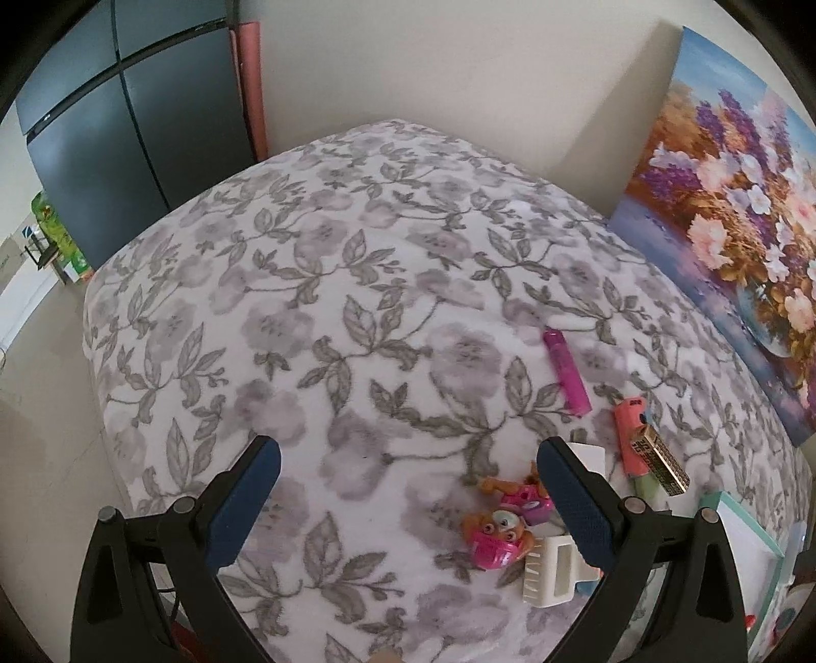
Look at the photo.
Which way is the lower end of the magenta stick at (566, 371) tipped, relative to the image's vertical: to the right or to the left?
right
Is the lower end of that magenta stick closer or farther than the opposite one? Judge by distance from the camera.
closer
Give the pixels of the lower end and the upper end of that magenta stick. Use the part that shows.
(582, 416) and (549, 326)
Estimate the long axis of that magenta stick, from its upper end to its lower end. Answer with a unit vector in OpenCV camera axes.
[0.18, 0.86, -0.48]
